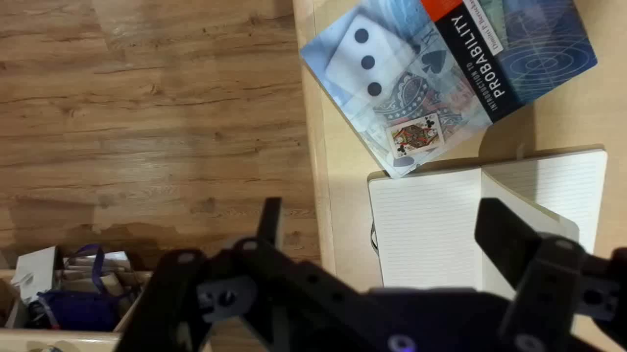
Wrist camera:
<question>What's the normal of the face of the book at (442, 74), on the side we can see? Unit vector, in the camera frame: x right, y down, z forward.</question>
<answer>(-0.12, 0.43, -0.90)</answer>
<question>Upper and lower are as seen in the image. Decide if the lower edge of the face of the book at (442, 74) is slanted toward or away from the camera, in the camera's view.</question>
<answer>away from the camera</answer>
